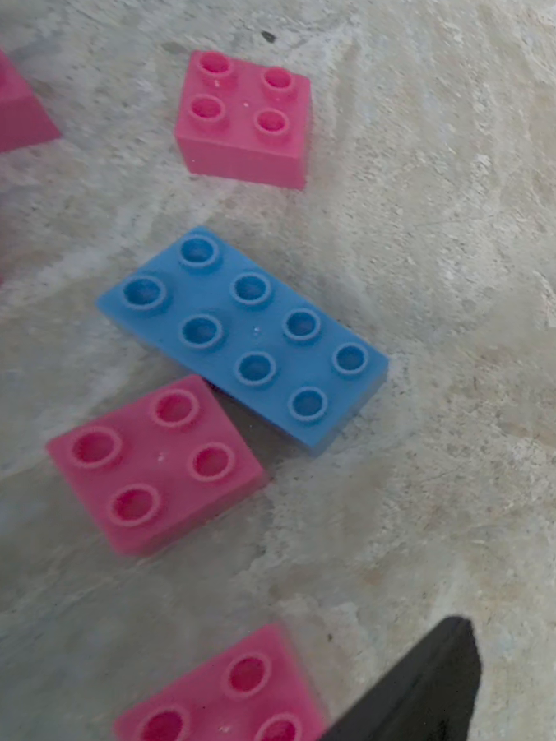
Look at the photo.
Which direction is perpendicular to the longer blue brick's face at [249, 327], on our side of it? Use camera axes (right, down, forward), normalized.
(-0.09, -0.31, -0.95)

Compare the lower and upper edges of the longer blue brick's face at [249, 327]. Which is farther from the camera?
upper

